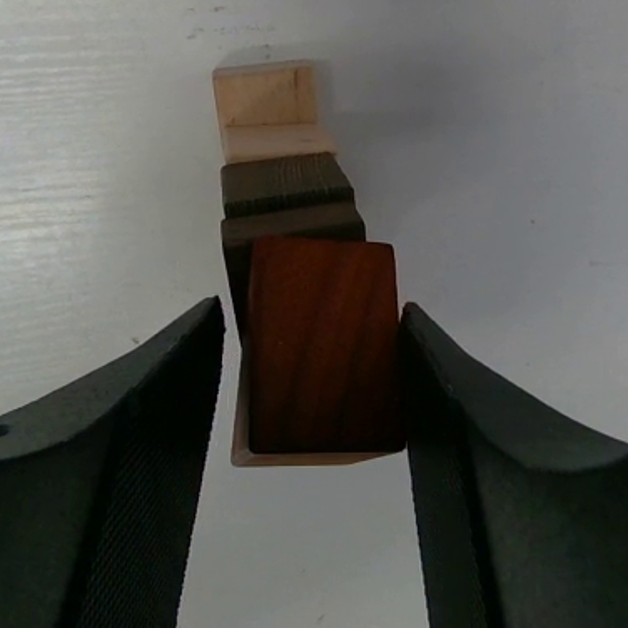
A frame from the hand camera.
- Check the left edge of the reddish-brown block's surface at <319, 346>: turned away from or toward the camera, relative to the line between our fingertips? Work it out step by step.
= Normal (right, down, forward): x=0.16, y=-0.23, z=-0.96
Line between the fingertips: x=1.00, y=0.01, z=-0.04
Result: Toward
